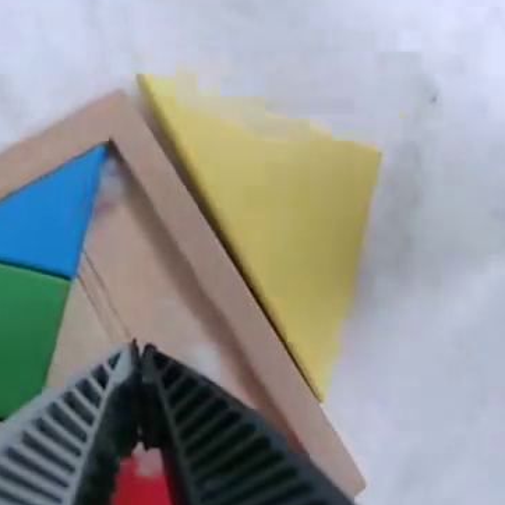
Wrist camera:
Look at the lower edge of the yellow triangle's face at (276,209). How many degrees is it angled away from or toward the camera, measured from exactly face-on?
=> 5 deg toward.
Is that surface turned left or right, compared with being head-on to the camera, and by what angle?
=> 19 deg right.
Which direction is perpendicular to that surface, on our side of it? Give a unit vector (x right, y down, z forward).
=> (0.28, -0.02, -0.96)
